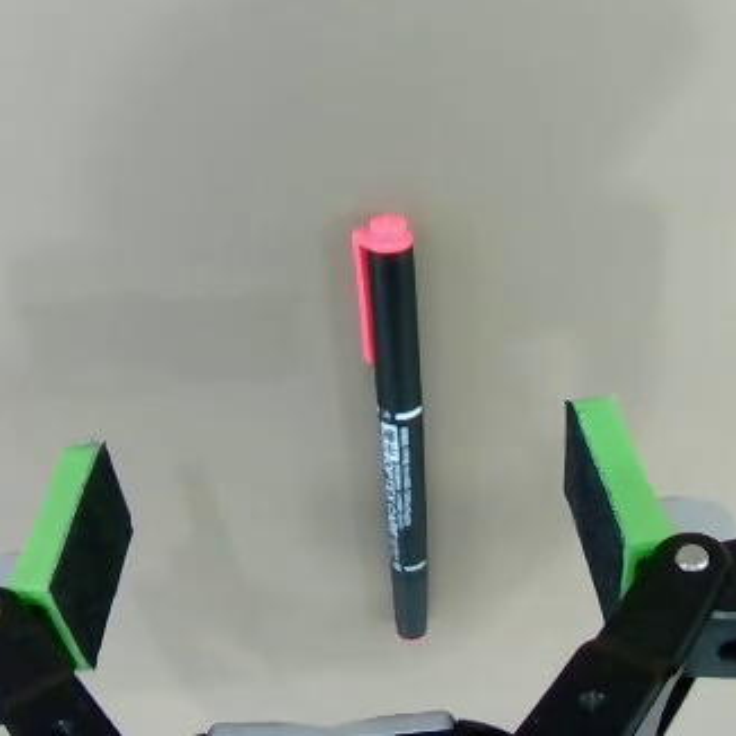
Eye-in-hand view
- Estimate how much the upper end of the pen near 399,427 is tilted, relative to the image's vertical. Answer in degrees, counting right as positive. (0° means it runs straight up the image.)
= -5
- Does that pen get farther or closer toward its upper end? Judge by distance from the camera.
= closer
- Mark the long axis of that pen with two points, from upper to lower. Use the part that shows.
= 380,217 and 416,637
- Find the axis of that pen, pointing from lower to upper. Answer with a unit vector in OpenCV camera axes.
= (-0.09, -0.85, -0.53)
